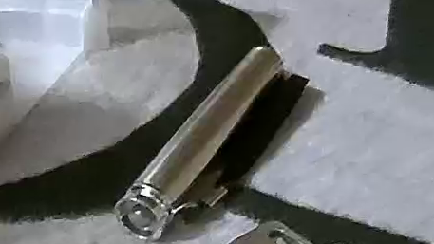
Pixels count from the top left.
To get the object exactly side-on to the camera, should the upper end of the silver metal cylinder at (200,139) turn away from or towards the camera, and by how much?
Turn it 48° towards the camera.
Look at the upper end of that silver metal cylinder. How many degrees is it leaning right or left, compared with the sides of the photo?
38° right.
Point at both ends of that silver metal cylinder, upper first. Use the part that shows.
(271,49) and (130,232)
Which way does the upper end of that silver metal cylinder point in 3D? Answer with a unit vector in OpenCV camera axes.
(0.40, -0.53, 0.74)
